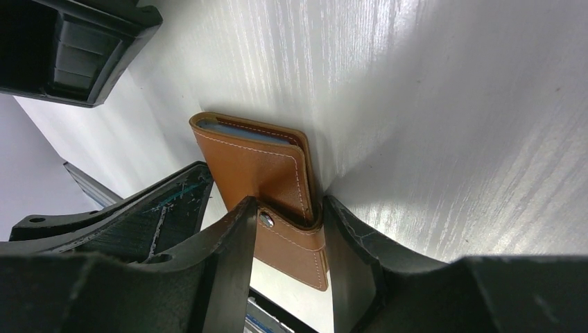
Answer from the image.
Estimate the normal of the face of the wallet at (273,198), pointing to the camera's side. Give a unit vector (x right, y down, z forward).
[-0.56, 0.54, -0.63]
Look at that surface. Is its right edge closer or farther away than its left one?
Closer
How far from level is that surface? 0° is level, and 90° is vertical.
3°
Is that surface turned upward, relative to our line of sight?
Nope
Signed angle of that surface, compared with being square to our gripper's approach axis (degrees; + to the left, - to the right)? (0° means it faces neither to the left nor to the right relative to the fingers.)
34
